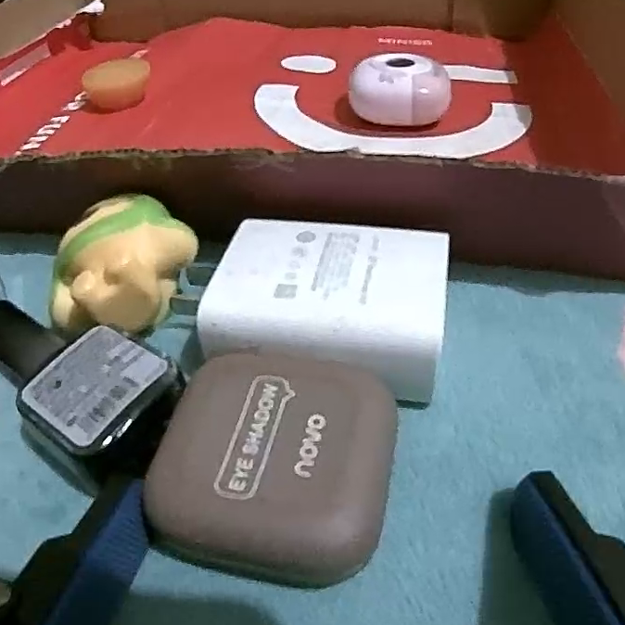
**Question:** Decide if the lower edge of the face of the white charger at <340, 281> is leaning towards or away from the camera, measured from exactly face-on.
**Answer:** Towards.

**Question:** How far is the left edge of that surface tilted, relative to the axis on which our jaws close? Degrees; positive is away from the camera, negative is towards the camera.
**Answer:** 3

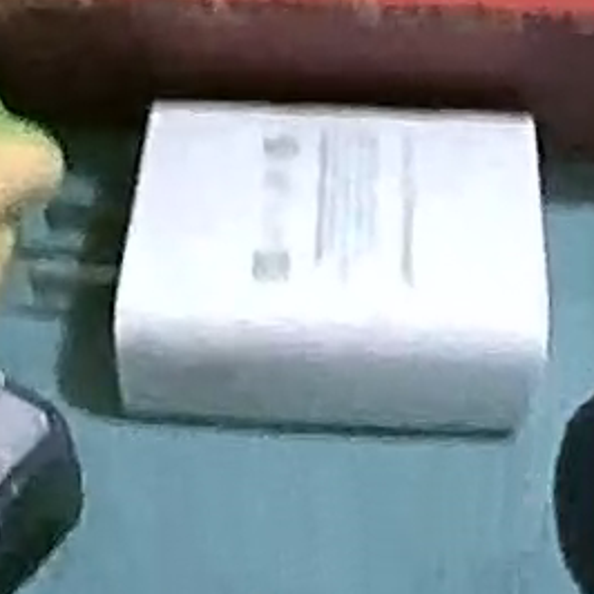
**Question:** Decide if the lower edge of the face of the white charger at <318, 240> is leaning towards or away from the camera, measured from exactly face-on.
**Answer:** Towards.

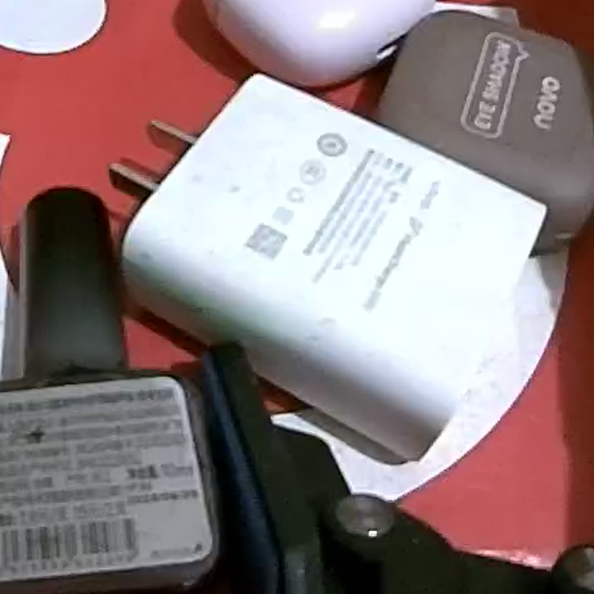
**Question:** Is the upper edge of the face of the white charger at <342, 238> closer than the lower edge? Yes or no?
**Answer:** No.

